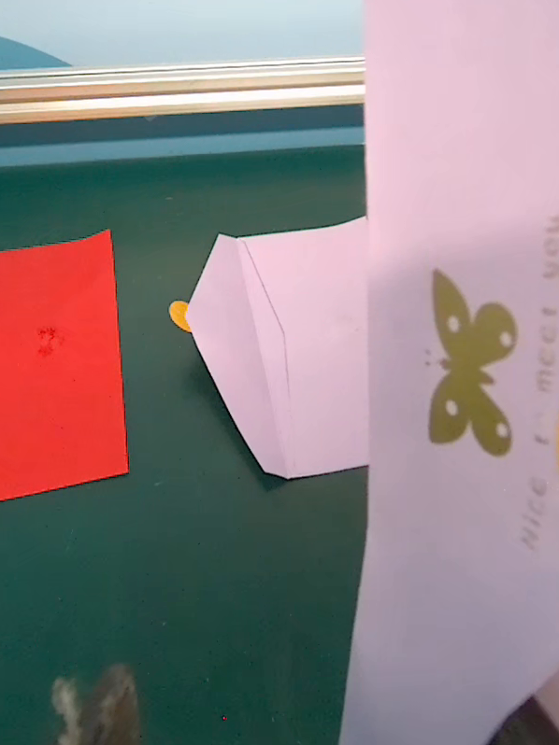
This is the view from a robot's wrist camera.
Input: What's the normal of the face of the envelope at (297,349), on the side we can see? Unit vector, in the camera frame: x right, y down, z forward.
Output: x=0.02, y=-0.63, z=-0.77
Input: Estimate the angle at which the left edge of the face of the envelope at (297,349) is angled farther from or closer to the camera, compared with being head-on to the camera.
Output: Closer by 4°
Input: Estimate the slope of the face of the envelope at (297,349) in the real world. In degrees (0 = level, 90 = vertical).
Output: 3°
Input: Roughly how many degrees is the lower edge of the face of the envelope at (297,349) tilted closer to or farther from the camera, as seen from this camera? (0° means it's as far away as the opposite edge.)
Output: Closer by 41°
